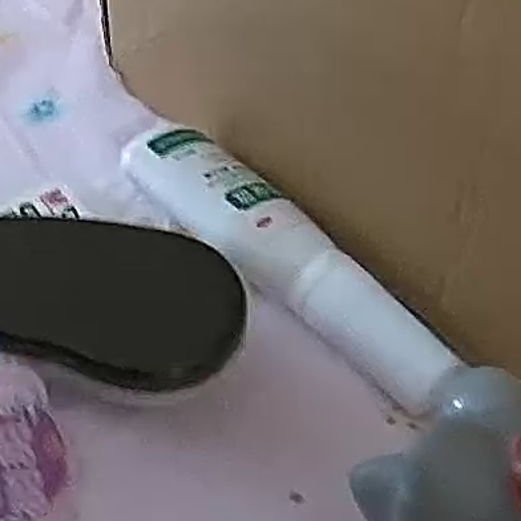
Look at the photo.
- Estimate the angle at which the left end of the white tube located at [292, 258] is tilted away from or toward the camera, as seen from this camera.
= 17° away
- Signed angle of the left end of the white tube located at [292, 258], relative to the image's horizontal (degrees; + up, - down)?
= 40
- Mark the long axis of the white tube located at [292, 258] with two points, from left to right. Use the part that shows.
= [134, 133] and [443, 391]
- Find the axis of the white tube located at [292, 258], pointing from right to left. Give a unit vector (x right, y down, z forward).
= [-0.74, -0.61, 0.30]
